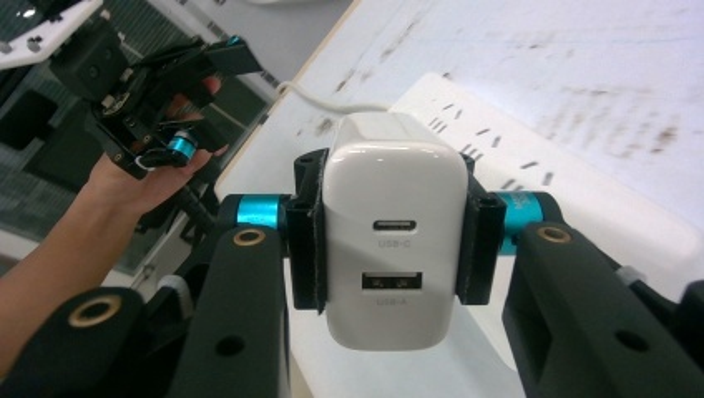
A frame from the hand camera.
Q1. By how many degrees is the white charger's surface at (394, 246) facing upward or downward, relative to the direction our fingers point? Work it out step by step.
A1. Normal (right, down, forward): [-0.02, 0.33, -0.95]
Fingers: [-0.01, -0.31, 0.95]
Result: 1 deg down

